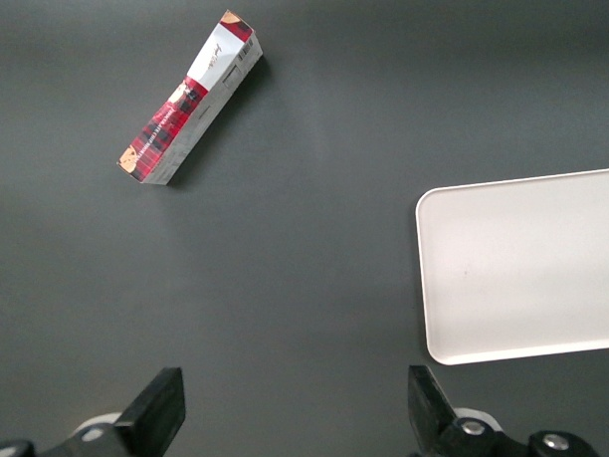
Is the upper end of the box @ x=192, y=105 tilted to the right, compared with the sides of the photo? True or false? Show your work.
Ends: upper x=249, y=26; lower x=138, y=181
Result: true
